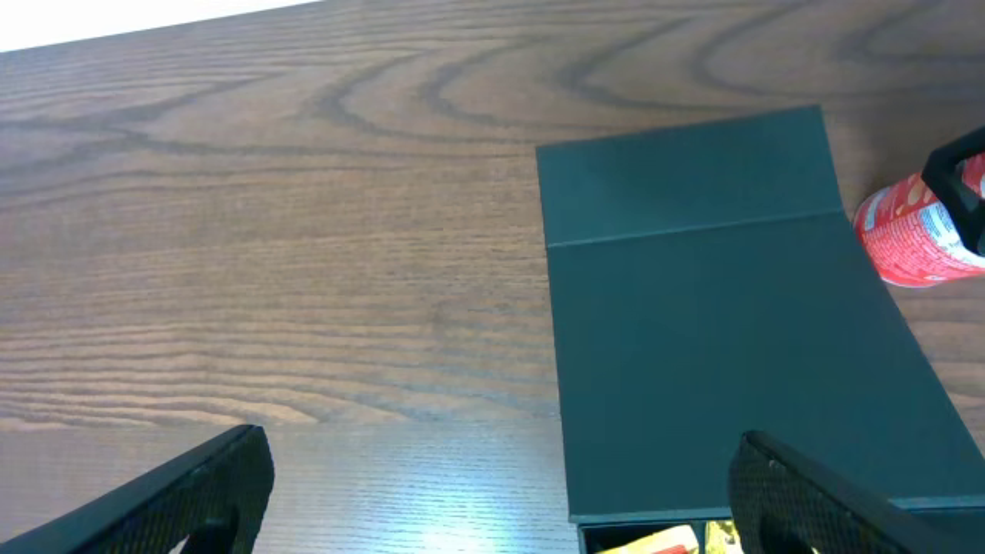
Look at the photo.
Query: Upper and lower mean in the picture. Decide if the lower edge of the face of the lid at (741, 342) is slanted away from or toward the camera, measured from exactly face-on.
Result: toward
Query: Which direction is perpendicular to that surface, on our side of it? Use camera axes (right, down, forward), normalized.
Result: [-0.19, -0.56, -0.80]
